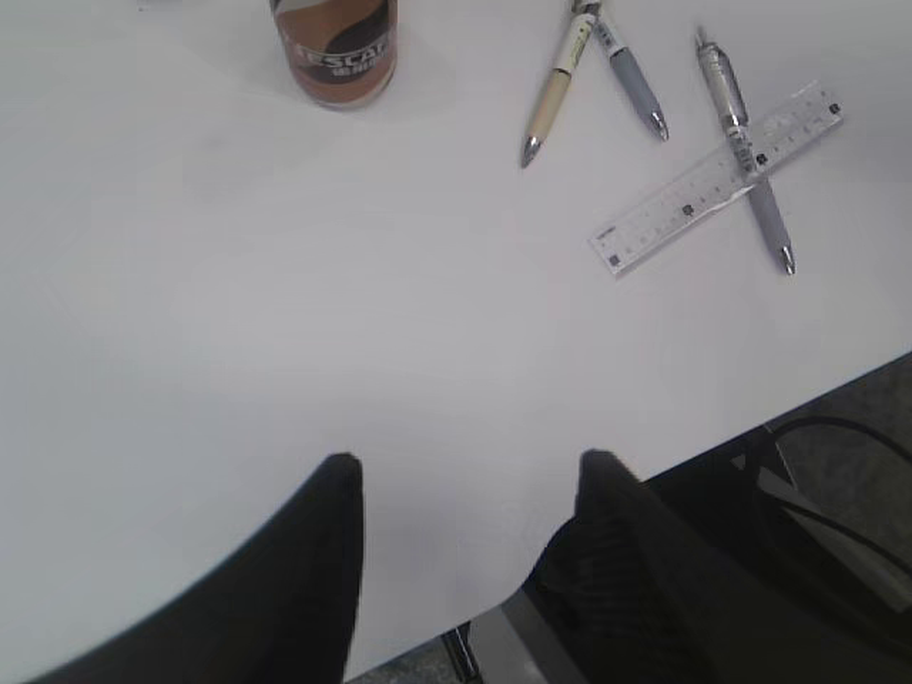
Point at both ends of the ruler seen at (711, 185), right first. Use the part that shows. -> (837, 98) and (603, 260)
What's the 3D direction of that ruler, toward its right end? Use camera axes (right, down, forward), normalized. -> [0.82, -0.57, 0.07]
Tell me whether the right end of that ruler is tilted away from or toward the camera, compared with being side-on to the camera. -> Away
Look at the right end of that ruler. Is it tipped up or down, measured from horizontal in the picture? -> Up
